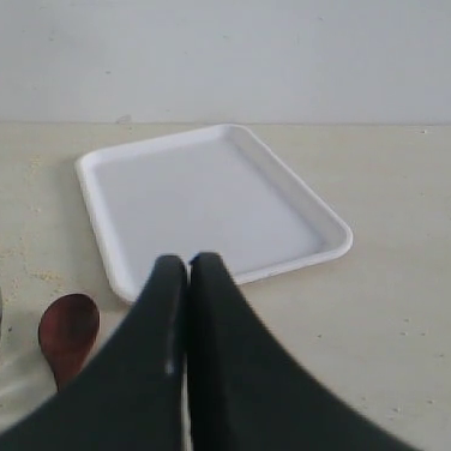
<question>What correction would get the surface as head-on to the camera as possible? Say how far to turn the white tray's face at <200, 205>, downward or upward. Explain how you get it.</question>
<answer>Normal (right, down, forward): (-0.03, -0.83, -0.56)
Result: turn it 58 deg downward</answer>
